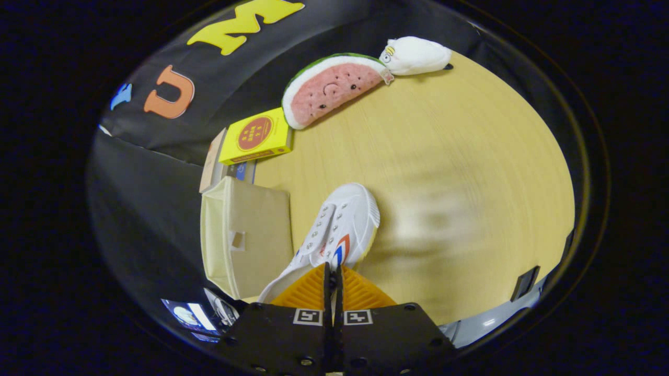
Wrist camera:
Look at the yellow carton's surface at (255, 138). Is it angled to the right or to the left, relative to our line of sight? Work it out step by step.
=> Normal (right, down, forward): [-0.19, -0.25, -0.95]
Result: To the left.
